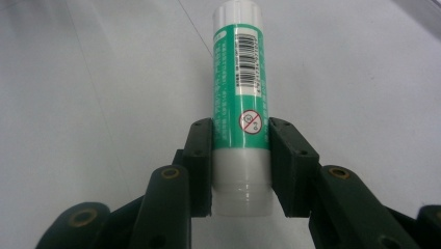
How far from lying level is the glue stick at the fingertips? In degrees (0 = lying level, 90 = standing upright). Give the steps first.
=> Ends: upper (239,0); lower (242,215)
Axis, lower to upper (right, down, forward): (0.01, -0.97, 0.24)
Up: (-0.11, -0.31, -0.94)
Result: 5°
